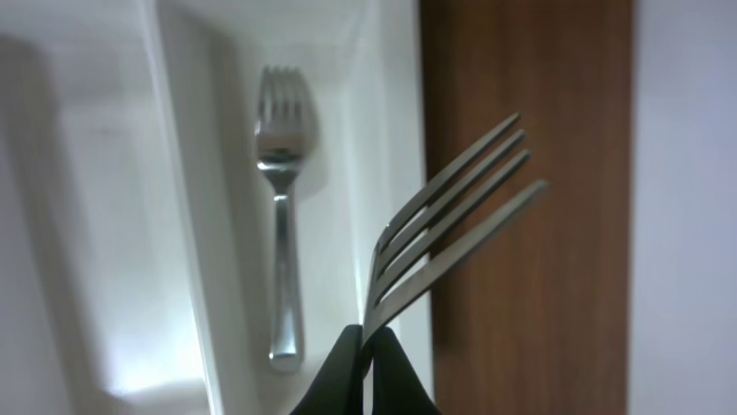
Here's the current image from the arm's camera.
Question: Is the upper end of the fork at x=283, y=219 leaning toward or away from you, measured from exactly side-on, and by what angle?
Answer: 14 deg toward

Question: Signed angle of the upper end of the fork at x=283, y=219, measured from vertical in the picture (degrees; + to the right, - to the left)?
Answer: -2

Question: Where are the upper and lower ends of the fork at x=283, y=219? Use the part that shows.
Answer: x=278, y=67 and x=289, y=373

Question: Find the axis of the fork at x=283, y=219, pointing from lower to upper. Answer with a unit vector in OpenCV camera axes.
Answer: x=0.00, y=-0.98, z=-0.18

